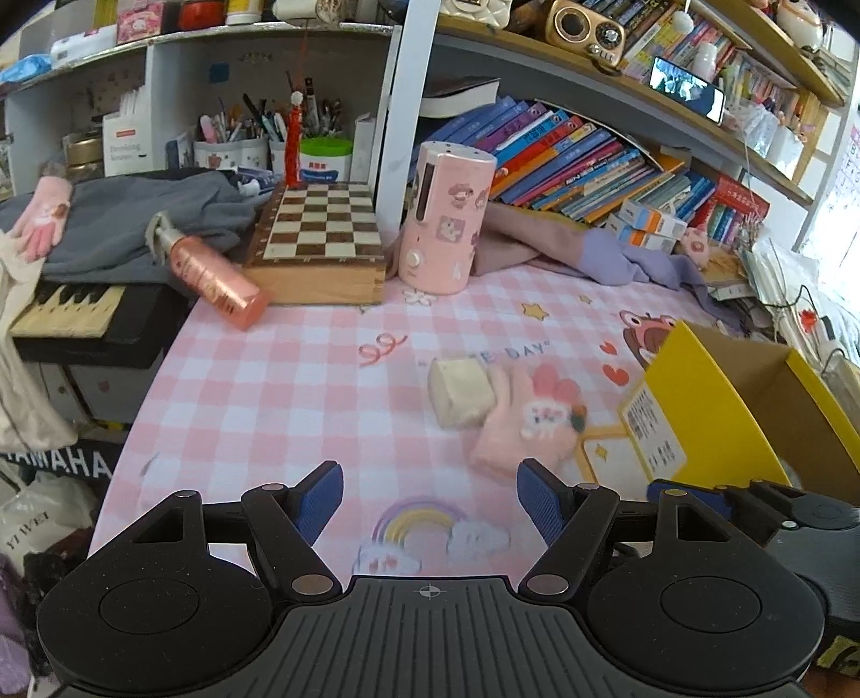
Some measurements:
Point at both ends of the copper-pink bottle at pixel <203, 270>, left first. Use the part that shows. <148, 223> and <260, 317>
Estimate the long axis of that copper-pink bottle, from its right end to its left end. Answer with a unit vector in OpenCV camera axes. [-0.80, -0.59, 0.02]
